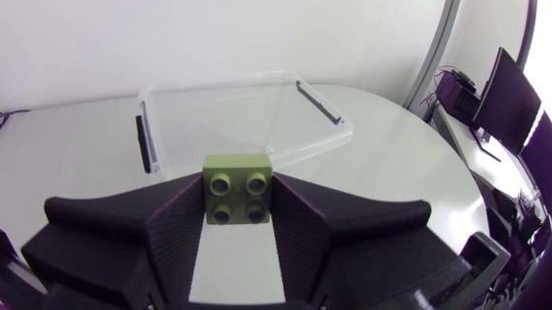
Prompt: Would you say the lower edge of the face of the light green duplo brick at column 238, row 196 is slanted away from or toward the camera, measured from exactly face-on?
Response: away

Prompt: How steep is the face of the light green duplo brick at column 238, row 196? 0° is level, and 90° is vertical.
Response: 60 degrees

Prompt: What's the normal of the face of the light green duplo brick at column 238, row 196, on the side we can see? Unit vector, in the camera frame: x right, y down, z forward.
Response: x=0.17, y=0.31, z=-0.94

